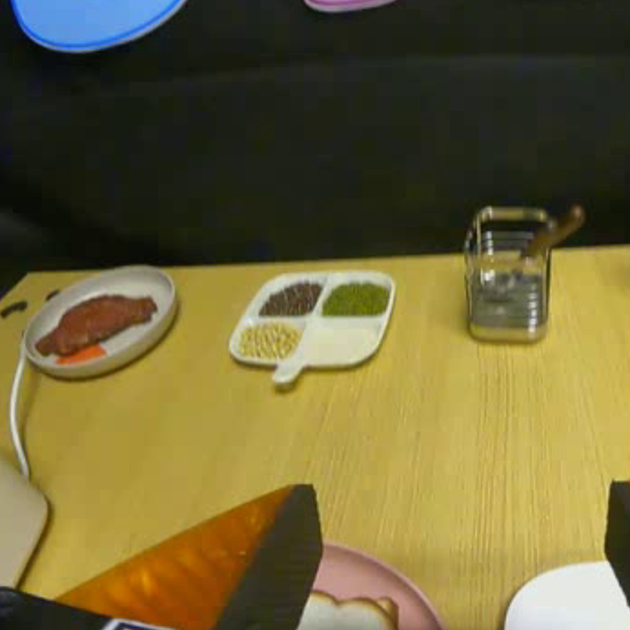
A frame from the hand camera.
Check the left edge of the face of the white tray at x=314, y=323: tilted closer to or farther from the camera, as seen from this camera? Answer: farther
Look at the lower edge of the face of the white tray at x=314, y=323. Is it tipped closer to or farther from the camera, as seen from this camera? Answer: closer
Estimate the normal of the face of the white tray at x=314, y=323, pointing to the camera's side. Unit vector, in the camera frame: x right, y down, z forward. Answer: x=-0.22, y=-0.78, z=-0.58
